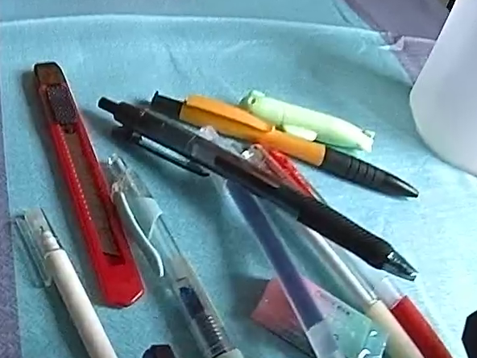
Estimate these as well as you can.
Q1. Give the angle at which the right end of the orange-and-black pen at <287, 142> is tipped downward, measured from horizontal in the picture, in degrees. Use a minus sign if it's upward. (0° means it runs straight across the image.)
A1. 21

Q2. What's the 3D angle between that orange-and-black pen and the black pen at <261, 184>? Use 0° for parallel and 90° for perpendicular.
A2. 24 degrees

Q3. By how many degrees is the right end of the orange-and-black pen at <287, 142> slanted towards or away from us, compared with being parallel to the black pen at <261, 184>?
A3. 23 degrees away from us

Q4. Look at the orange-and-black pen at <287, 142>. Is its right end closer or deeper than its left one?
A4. Deeper

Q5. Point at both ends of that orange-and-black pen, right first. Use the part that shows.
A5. <416, 198> and <152, 94>

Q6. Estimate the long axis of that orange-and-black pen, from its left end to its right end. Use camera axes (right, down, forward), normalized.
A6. (0.94, 0.33, 0.13)

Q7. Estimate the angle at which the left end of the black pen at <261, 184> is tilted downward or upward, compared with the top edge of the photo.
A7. 29 degrees upward

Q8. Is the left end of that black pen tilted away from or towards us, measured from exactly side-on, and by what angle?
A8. 13 degrees away from us

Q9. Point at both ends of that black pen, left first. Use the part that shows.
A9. <99, 100> and <414, 278>

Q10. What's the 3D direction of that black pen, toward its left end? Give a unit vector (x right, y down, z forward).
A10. (-0.85, -0.46, 0.25)

